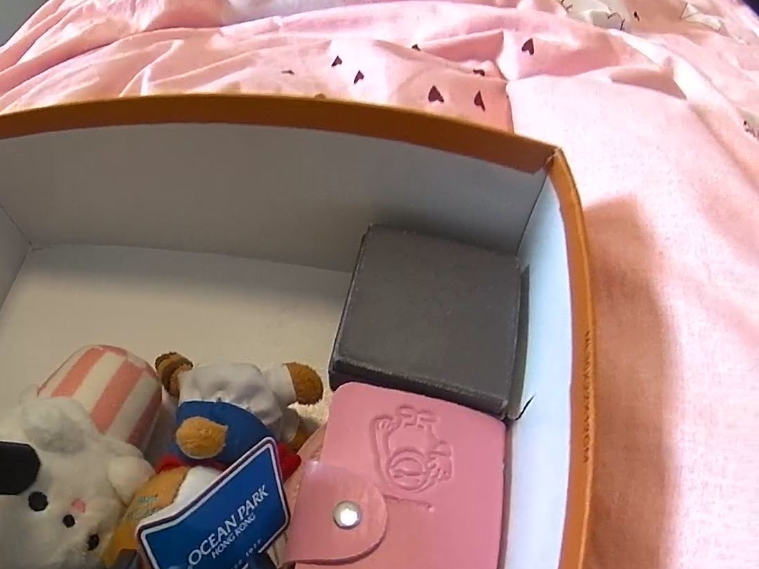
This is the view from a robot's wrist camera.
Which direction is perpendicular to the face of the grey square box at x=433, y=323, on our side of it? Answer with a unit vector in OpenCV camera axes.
x=0.04, y=-0.59, z=-0.81
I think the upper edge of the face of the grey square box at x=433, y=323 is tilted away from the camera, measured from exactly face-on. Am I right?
yes
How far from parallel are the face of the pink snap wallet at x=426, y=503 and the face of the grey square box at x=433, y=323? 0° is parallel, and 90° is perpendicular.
9°
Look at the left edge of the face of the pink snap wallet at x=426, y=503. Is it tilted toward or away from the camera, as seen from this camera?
toward
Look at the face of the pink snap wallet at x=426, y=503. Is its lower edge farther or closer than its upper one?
closer
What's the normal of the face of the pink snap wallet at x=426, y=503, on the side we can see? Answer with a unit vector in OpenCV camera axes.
x=0.19, y=-0.60, z=-0.77
